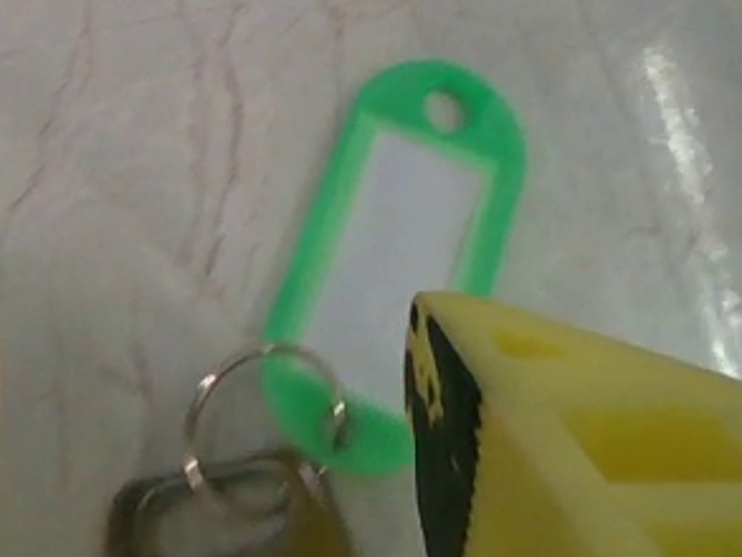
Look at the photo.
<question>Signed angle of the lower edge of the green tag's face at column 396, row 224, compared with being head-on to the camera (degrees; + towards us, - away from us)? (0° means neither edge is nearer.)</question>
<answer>11</answer>
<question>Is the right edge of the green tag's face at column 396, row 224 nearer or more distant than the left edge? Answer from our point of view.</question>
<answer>More distant</answer>
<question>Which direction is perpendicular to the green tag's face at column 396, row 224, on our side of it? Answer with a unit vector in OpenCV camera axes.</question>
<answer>x=0.26, y=-0.13, z=-0.96</answer>
